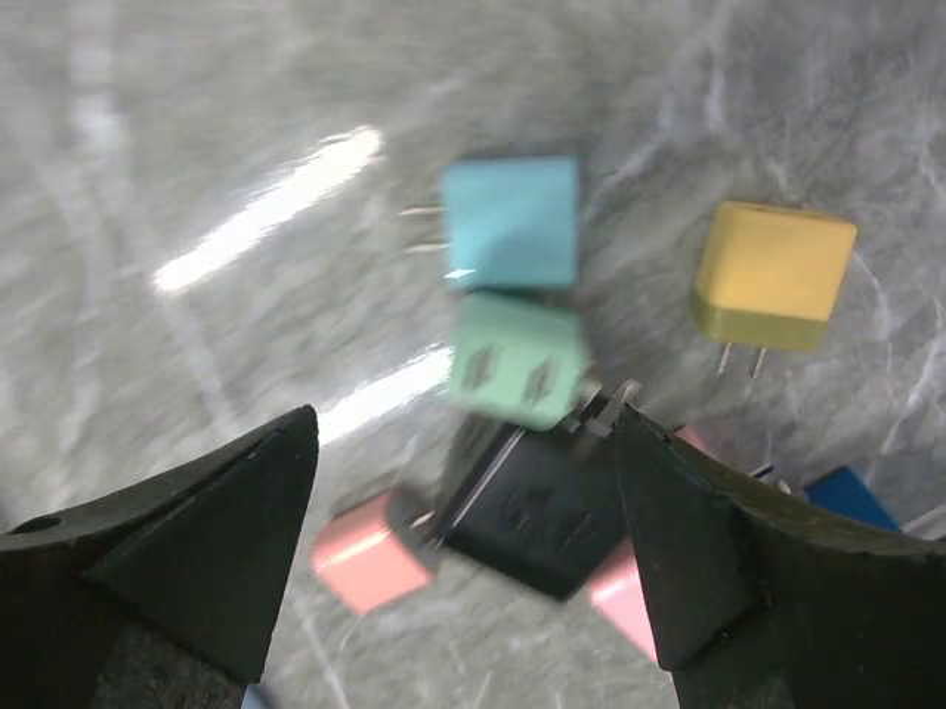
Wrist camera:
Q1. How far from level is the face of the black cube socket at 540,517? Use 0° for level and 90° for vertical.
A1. 1°

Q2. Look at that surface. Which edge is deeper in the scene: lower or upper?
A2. lower

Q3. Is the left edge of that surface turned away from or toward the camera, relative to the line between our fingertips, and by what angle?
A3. 4° away

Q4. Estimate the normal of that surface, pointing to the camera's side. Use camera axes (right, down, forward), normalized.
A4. x=-0.09, y=0.41, z=-0.91

